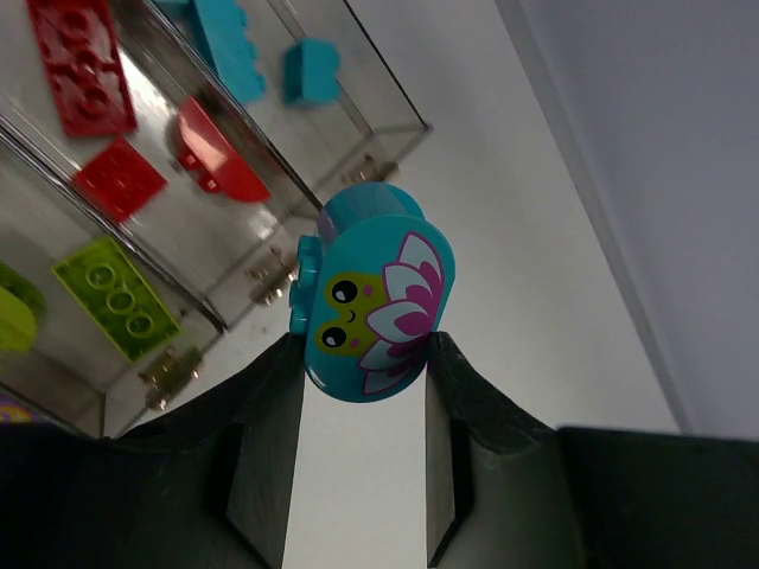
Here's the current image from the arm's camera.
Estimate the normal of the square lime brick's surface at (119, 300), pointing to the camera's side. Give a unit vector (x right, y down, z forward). (0.51, 0.20, -0.83)
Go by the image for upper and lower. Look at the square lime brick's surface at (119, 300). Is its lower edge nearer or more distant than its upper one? More distant
